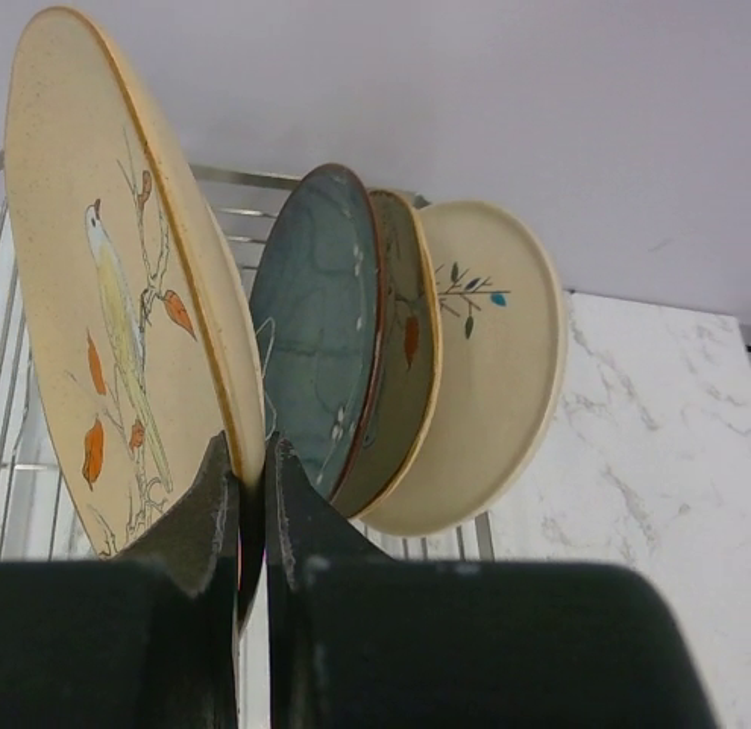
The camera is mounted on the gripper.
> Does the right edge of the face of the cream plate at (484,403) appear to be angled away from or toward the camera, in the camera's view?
Toward.
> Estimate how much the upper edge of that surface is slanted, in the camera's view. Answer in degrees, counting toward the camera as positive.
-16
